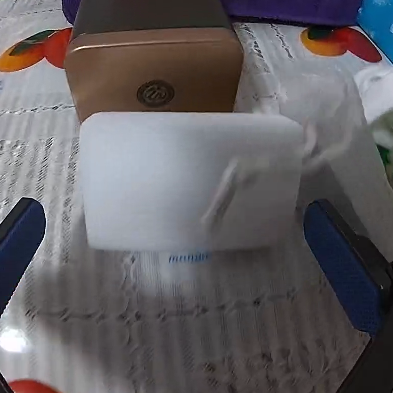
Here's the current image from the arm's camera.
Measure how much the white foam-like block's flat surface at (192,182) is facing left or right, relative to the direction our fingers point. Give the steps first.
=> Normal (right, down, forward): [0.11, 0.51, -0.86]
Fingers: [-0.07, -0.51, 0.86]
Result: 2 degrees right
